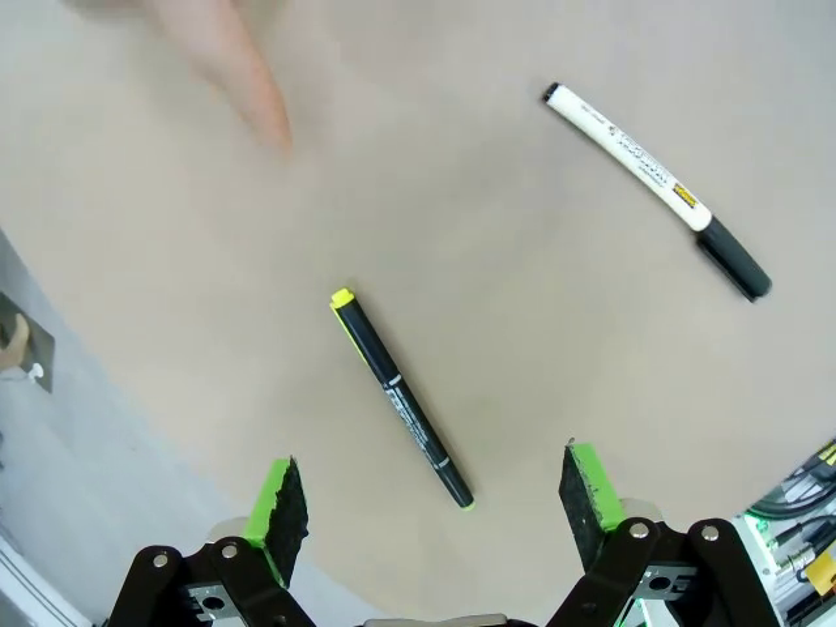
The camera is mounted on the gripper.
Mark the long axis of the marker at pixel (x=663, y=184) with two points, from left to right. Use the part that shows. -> (x=549, y=87) and (x=764, y=294)
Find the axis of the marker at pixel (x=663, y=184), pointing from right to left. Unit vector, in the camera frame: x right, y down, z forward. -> x=-0.79, y=-0.61, z=-0.04
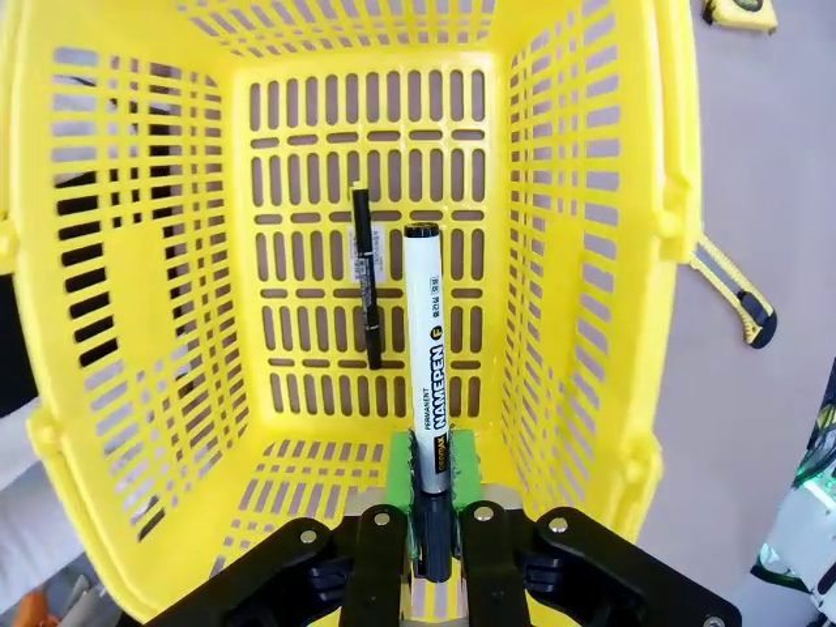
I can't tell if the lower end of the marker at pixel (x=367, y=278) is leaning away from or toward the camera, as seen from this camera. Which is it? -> Away
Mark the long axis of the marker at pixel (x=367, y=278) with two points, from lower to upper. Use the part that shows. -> (x=375, y=369) and (x=360, y=188)
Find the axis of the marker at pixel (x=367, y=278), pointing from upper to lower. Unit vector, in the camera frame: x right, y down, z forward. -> x=0.05, y=0.95, z=0.32
